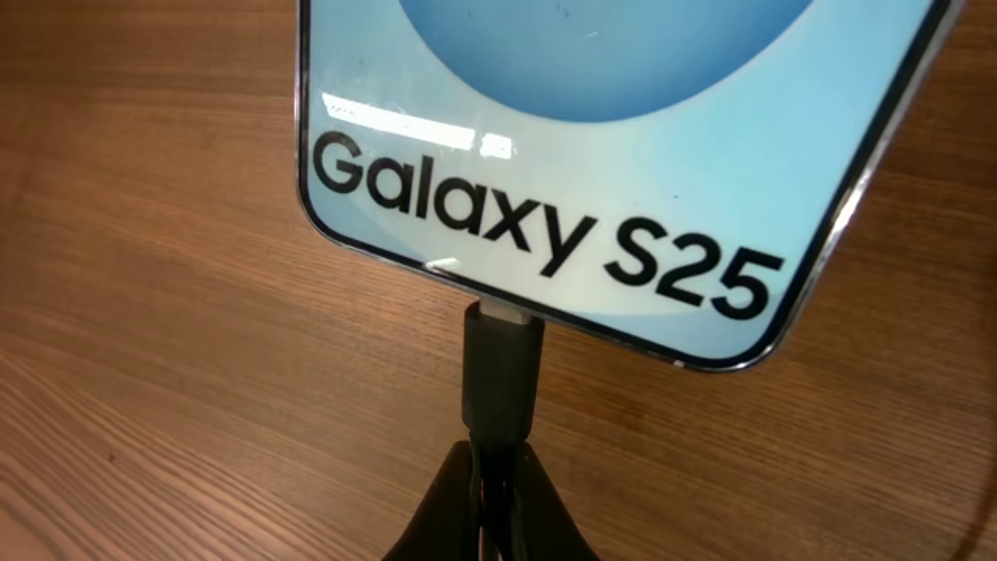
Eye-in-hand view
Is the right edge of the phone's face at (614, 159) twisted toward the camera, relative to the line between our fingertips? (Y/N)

Y

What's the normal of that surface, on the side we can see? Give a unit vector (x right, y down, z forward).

[-0.32, 0.30, -0.90]

